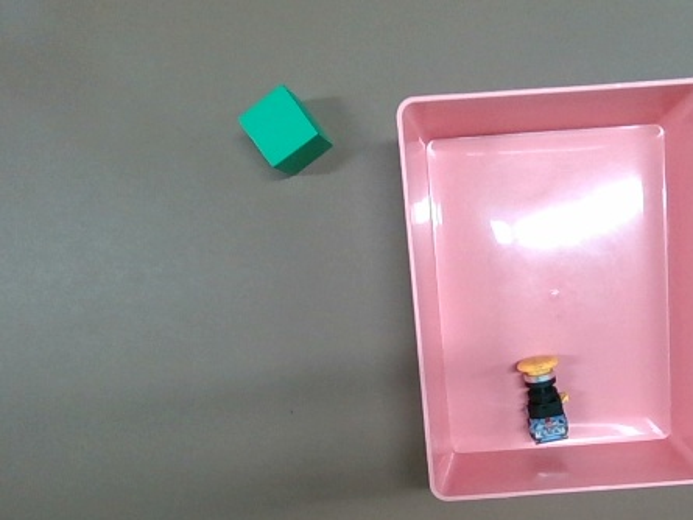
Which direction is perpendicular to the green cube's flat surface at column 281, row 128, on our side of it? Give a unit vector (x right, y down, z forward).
(-0.27, 0.04, -0.96)
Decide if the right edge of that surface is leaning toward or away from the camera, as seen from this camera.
toward
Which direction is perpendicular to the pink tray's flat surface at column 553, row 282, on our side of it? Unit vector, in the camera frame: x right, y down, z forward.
(-0.25, 0.01, -0.97)
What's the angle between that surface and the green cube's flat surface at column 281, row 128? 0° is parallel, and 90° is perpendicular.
2°
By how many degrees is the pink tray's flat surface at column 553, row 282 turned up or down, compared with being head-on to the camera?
2° down
